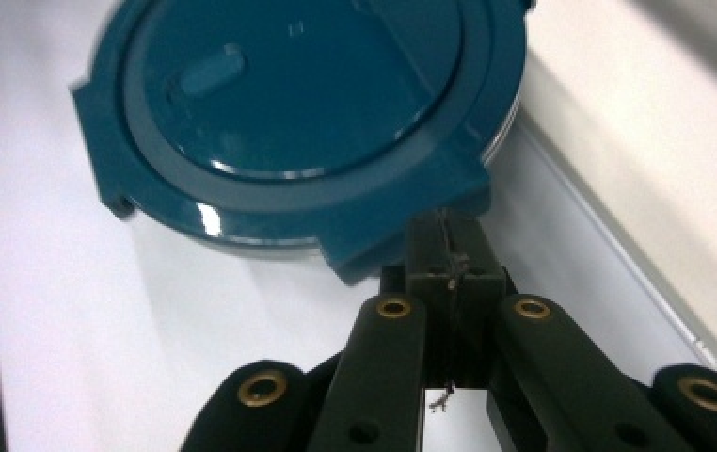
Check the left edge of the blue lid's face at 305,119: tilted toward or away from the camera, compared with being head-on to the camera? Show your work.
Normal (right, down, forward): (-0.16, -0.32, -0.93)
Result: away

